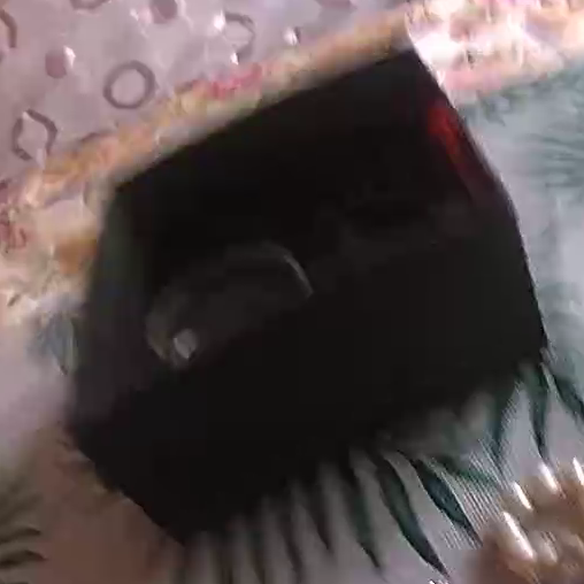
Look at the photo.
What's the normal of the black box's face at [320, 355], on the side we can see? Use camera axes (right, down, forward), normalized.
x=0.12, y=0.59, z=-0.80

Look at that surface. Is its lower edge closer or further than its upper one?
further

